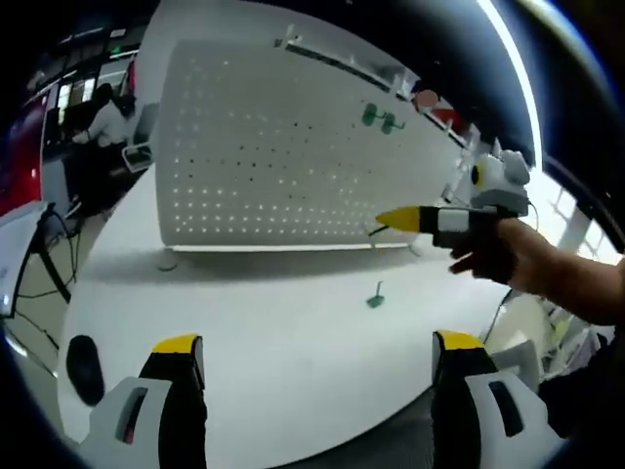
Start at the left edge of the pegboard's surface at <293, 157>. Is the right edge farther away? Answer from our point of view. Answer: Yes
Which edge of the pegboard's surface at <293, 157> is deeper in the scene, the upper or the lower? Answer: The lower edge
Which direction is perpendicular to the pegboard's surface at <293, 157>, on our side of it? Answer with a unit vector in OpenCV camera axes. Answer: x=0.36, y=0.59, z=-0.72
